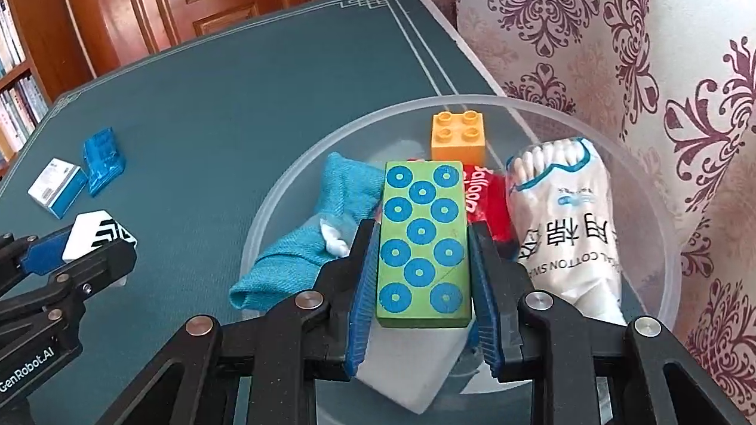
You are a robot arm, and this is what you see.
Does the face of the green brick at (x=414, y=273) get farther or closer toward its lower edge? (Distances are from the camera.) closer
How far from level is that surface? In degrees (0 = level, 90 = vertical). 14°
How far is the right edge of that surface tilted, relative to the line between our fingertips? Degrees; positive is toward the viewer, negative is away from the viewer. 1
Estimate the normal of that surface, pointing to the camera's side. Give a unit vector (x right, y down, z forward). x=-0.12, y=-0.40, z=-0.91
